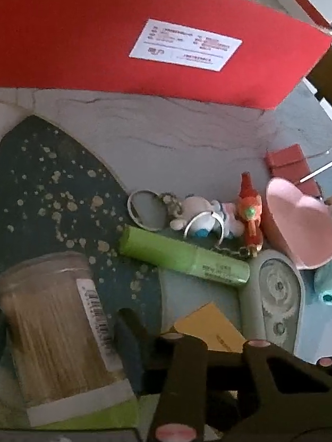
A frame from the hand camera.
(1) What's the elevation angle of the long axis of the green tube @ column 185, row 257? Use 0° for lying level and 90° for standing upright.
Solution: 2°
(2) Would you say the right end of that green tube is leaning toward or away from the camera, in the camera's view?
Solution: away
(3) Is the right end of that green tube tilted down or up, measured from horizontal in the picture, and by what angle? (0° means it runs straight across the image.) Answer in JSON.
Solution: {"direction": "down", "degrees": 18}
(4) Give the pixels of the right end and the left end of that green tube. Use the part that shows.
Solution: column 249, row 278 and column 120, row 237
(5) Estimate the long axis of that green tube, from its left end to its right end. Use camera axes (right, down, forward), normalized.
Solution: (0.90, 0.30, 0.31)
